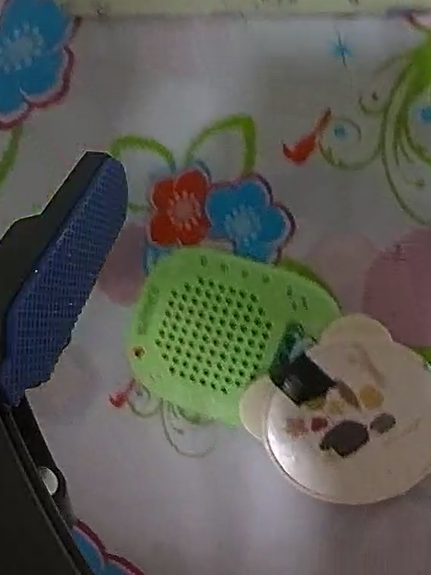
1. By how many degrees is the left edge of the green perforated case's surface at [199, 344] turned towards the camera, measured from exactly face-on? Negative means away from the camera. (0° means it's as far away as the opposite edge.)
-17
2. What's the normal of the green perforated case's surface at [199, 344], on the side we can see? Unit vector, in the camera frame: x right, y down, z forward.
[-0.27, -0.06, -0.96]
